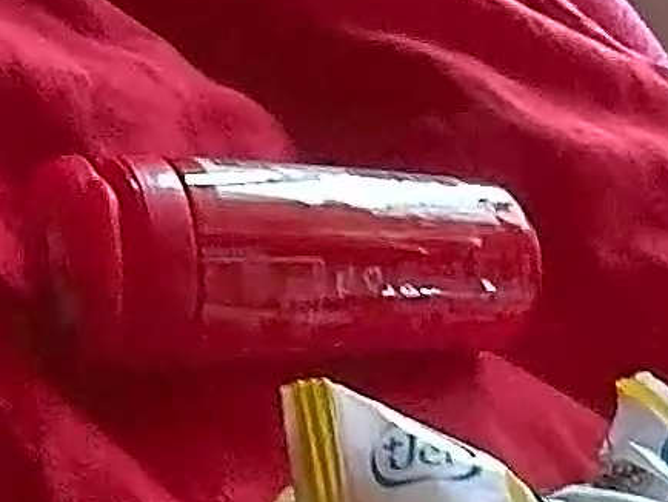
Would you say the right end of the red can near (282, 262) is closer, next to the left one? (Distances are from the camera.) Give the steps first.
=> Ends: right (539, 273); left (26, 262)
Axis, left to right (right, down, forward): (0.82, 0.03, 0.57)
Result: No.
